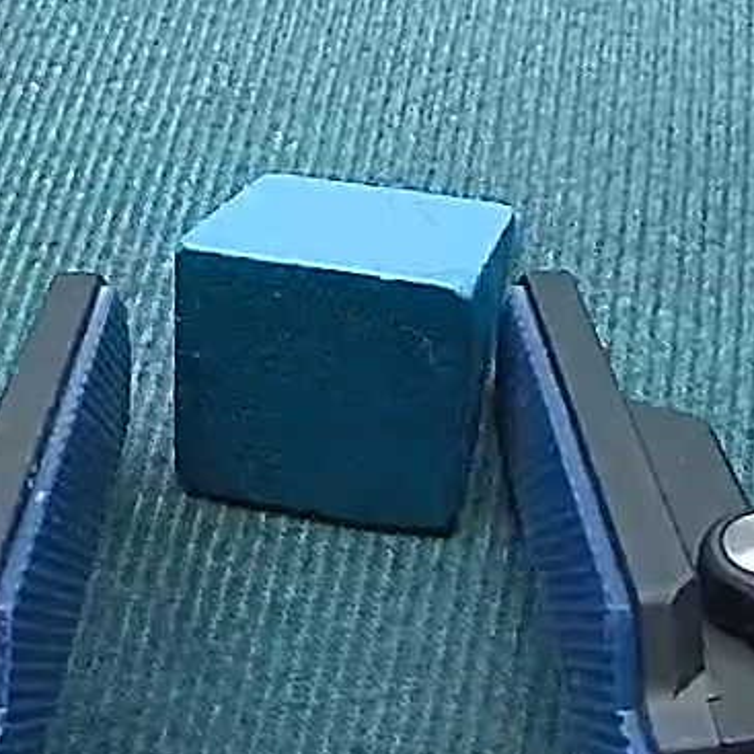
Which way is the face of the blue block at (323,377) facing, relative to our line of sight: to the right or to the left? left
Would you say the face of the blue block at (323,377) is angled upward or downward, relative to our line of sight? down
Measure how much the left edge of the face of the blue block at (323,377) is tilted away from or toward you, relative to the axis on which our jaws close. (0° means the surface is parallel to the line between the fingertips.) 15° away
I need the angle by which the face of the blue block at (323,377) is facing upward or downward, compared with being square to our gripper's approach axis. 5° up
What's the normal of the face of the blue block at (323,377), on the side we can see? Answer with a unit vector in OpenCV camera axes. [-0.22, 0.45, -0.86]
